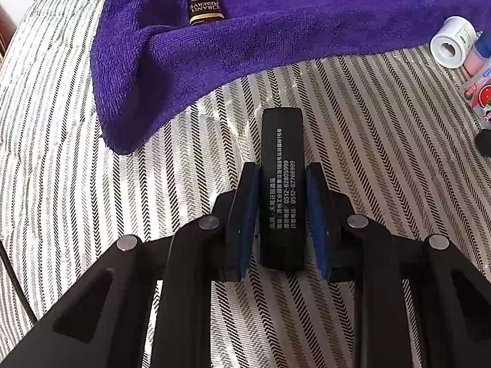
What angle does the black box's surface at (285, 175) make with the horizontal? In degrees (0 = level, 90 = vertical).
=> 3 degrees
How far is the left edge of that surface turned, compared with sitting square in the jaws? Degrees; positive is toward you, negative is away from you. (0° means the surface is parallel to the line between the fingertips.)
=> 2
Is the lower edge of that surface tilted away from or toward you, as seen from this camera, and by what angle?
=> Toward me by 15 degrees
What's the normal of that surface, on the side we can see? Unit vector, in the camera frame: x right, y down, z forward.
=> [-0.07, -0.22, -0.97]
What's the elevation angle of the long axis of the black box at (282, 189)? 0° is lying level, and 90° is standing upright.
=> 3 degrees
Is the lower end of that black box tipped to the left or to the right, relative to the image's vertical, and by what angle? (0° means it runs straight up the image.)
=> To the left by 1 degree
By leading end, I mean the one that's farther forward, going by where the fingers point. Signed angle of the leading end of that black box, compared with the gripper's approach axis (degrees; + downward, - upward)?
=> -45
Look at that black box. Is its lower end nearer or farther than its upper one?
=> Nearer
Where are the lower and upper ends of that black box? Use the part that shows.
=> (281, 271) and (284, 107)
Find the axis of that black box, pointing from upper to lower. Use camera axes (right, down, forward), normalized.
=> [-0.07, 0.98, -0.21]
